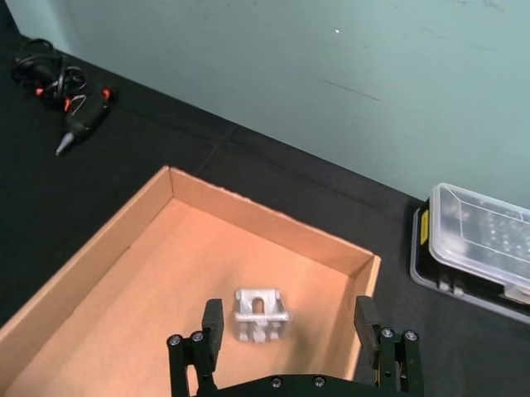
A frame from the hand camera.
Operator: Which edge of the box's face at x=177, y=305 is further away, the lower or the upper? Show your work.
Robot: Normal (right, down, forward): x=0.14, y=-0.65, z=-0.75
Result: upper
